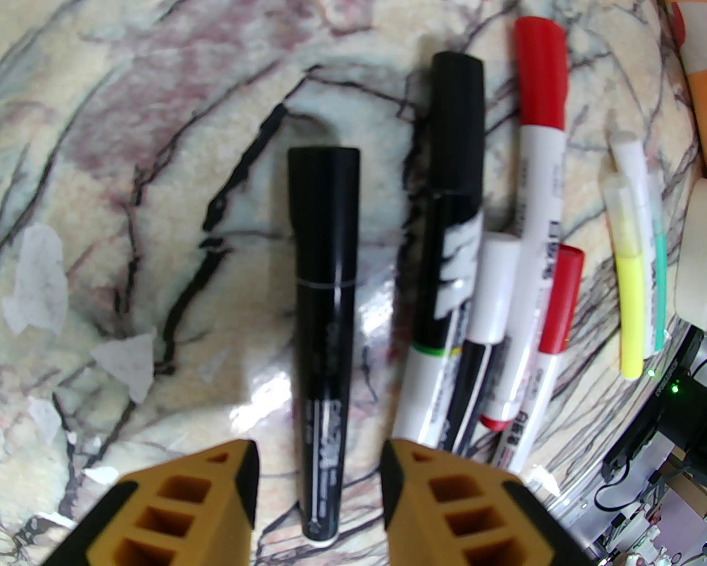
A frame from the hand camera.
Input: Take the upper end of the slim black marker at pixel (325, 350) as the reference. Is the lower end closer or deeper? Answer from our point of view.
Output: Deeper.
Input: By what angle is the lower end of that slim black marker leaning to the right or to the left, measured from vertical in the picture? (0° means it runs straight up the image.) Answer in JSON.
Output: {"direction": "left", "degrees": 1}
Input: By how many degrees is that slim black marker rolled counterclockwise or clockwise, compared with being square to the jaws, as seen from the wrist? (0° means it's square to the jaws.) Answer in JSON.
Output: {"direction": "none", "degrees": 0}
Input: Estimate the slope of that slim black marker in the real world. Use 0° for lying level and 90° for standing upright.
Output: 1°.
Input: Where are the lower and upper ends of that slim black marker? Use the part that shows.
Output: (321, 545) and (328, 146)
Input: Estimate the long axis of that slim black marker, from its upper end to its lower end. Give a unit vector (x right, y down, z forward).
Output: x=-0.04, y=0.95, z=0.30
